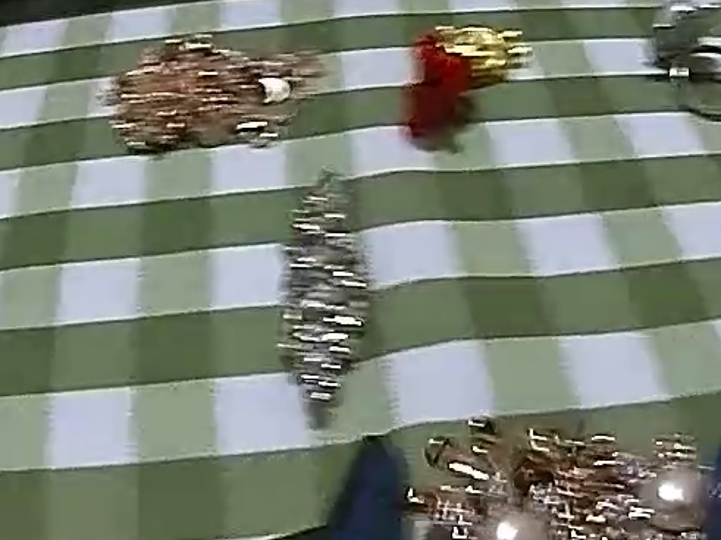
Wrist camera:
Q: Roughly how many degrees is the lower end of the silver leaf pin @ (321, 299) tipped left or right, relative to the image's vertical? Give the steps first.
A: Ends: lower (323, 426); upper (323, 172)
Result: 0°
